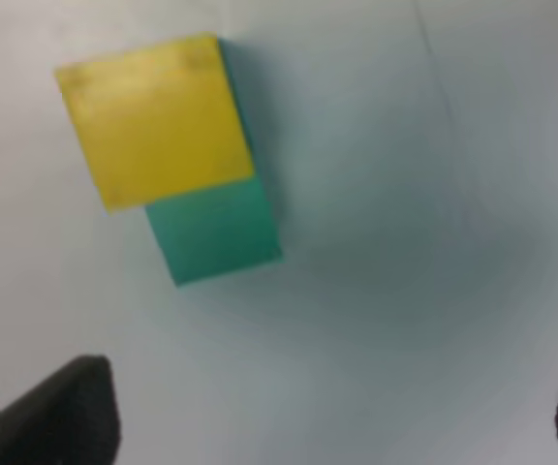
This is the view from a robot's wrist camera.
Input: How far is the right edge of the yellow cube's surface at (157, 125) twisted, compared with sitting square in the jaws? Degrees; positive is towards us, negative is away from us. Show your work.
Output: Normal (right, down, forward): (0.13, 0.25, -0.96)
Line between the fingertips: (1.00, -0.01, -0.05)
Result: -10
